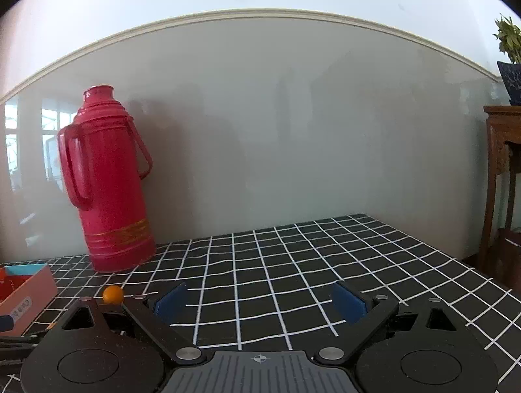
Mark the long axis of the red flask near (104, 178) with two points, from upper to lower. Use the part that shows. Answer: (97, 86) and (126, 269)
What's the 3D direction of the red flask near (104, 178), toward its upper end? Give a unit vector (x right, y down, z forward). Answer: [-0.09, -0.98, -0.19]
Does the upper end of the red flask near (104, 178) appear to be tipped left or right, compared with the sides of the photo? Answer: left
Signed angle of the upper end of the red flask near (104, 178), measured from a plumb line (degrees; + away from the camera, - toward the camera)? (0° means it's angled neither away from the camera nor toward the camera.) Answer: -1
